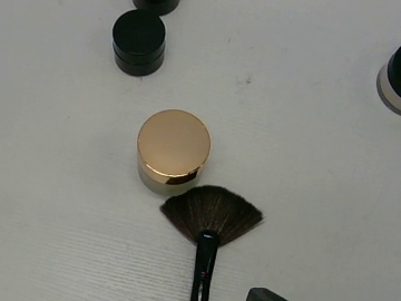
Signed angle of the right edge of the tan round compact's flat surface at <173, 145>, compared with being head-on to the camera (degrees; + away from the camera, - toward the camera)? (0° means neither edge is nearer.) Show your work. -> Normal (right, down, forward): [0.12, -0.38, -0.92]
Result: 4
